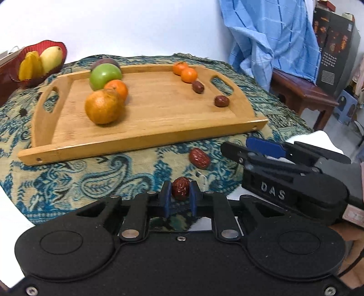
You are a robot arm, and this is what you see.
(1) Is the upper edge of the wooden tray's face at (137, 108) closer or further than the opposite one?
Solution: further
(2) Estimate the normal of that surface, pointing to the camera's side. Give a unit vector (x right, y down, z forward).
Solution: x=0.15, y=-0.70, z=-0.70
